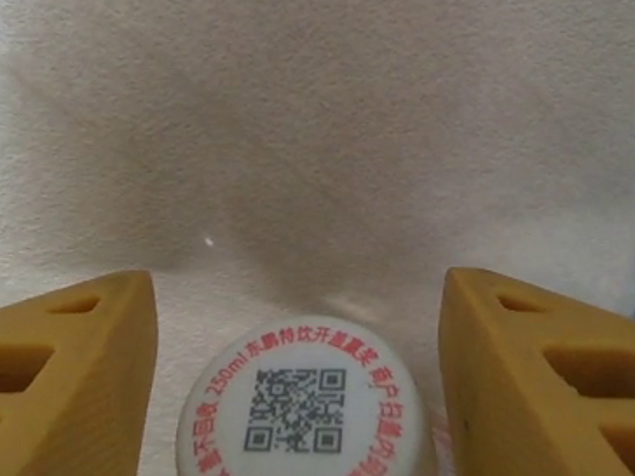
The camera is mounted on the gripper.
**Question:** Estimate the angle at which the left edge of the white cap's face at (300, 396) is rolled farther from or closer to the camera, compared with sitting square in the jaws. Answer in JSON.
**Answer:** {"direction": "farther", "degrees": 10}

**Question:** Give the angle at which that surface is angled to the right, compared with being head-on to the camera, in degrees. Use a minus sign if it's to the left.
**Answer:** -12

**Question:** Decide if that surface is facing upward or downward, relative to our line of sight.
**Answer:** Up

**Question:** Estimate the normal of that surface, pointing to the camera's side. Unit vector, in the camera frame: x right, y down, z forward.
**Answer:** x=-0.15, y=-0.74, z=-0.66

